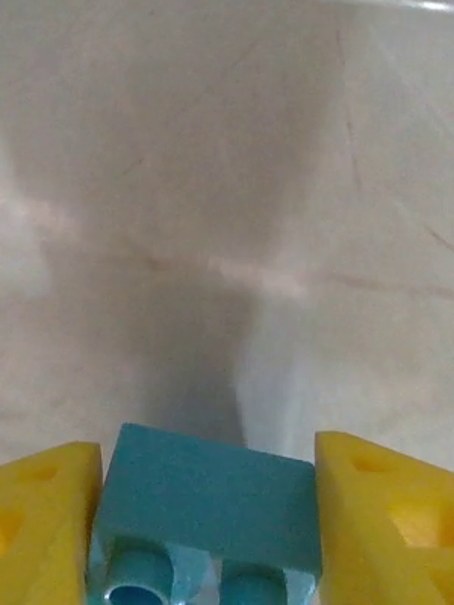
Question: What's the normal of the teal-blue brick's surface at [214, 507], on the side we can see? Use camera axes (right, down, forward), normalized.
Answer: [0.18, -0.67, -0.72]

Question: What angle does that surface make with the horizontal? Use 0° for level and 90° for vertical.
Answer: 78°

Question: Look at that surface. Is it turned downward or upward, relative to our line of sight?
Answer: Up

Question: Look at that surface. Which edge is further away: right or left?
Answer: Right

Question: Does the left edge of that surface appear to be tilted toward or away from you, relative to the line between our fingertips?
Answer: Toward

